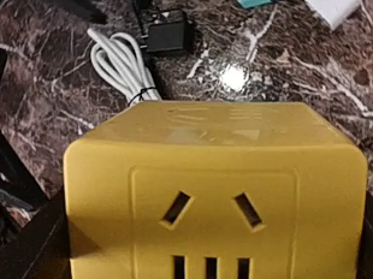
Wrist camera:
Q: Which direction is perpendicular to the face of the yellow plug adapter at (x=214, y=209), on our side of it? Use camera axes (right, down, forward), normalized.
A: (-0.10, 0.21, -0.97)
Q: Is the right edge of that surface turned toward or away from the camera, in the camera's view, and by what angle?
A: 2 degrees toward
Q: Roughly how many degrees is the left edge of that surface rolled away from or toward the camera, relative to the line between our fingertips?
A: 2 degrees away
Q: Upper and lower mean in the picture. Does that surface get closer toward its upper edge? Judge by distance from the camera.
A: Yep
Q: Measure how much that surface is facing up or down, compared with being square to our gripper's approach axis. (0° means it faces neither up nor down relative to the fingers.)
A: 34 degrees up
